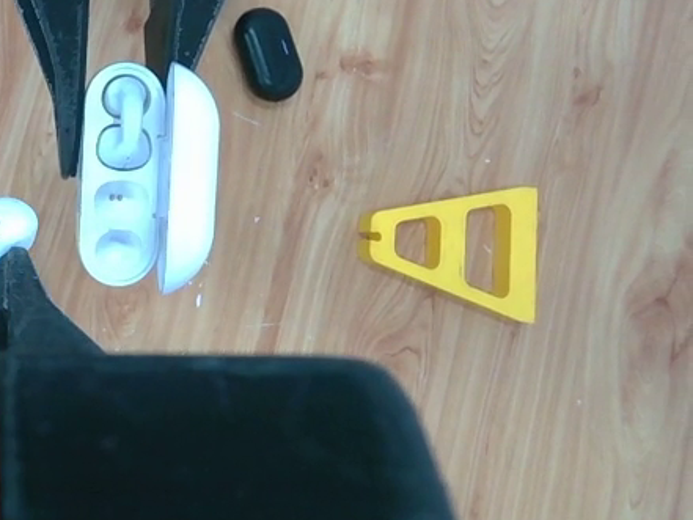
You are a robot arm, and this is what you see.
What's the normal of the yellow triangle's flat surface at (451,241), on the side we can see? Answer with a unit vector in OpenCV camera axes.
(0.51, 0.00, -0.86)
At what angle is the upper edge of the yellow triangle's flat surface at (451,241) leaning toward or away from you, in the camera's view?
2 degrees away from me.
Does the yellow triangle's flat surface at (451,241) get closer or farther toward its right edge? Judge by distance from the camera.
Farther.
